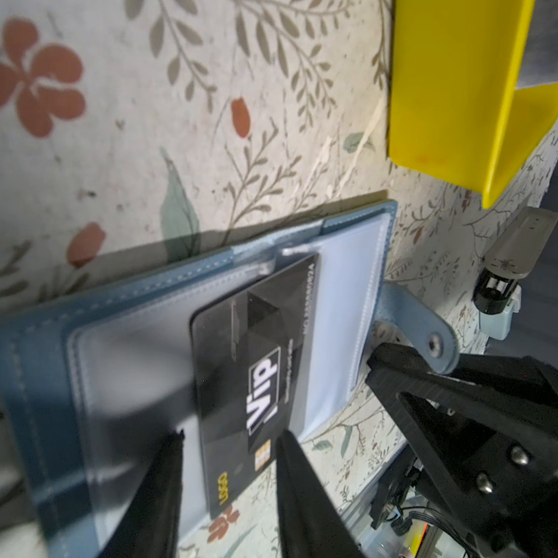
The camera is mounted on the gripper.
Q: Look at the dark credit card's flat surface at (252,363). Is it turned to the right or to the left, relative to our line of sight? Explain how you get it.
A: Normal (right, down, forward): [0.78, 0.27, -0.57]
Result: to the right
